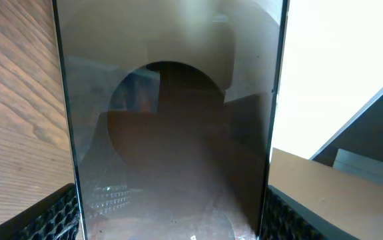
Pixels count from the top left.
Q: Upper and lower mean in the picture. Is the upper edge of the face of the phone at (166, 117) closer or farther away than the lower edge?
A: Closer
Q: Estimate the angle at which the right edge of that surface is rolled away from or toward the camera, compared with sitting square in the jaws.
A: 1 degree toward
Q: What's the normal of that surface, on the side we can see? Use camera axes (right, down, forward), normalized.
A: (0.07, 0.25, -0.97)
